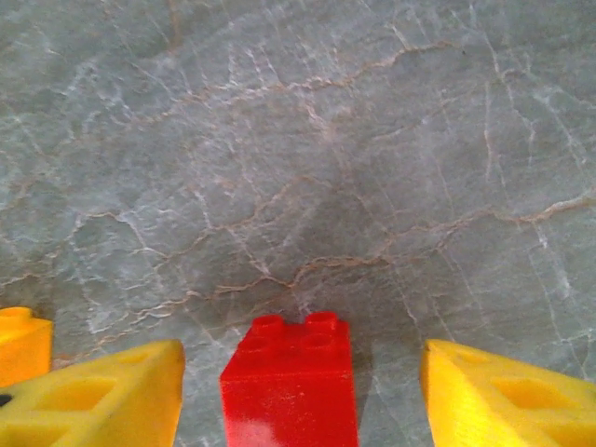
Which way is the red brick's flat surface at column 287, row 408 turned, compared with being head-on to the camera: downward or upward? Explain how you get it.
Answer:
Normal (right, down, forward): (-0.10, 0.11, -0.99)
Result: down
